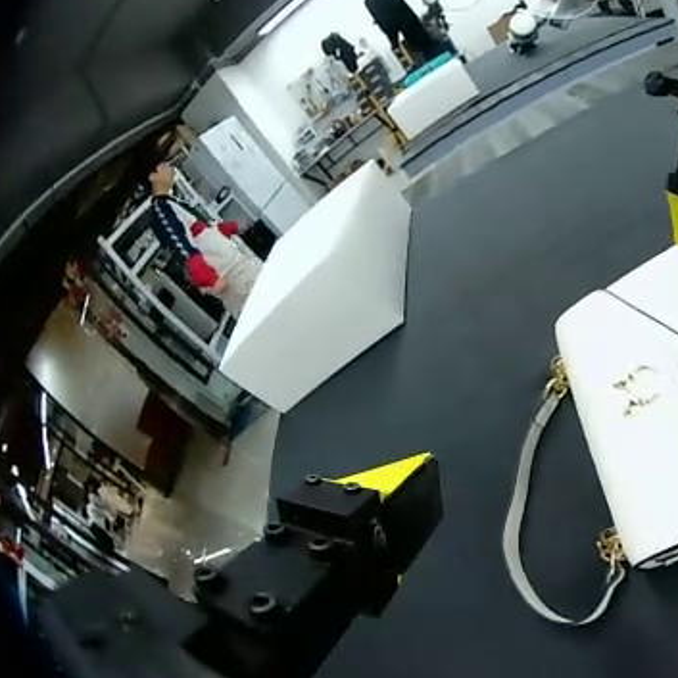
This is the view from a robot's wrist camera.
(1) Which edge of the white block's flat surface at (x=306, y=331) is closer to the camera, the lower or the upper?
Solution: The upper edge.
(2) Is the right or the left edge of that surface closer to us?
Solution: The right edge.
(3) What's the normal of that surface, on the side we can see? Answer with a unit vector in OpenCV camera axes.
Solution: (-0.14, 0.64, -0.76)
